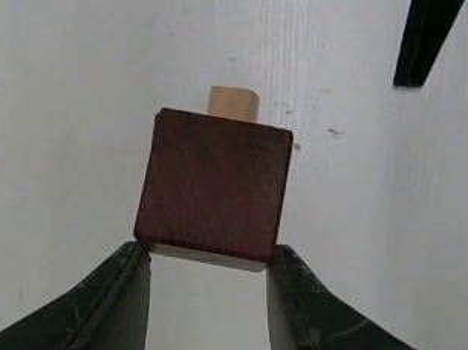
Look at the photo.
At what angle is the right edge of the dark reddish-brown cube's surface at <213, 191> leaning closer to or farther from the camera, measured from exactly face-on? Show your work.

Normal (right, down, forward): x=0.00, y=-0.22, z=-0.98
Result: closer to the camera by 2°

